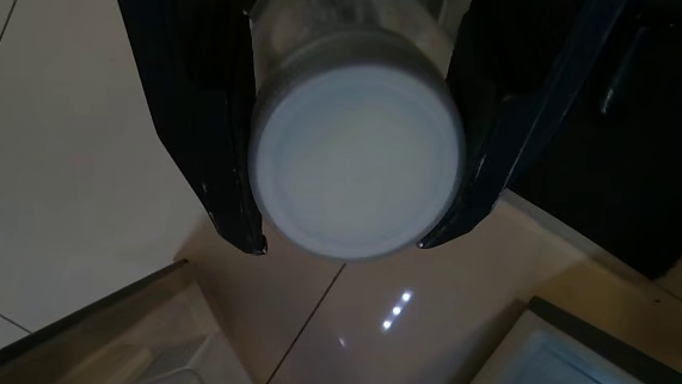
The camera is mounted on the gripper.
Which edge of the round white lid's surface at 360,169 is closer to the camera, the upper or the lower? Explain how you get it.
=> Normal (right, down, forward): (0.09, 0.46, -0.88)
Result: Upper.
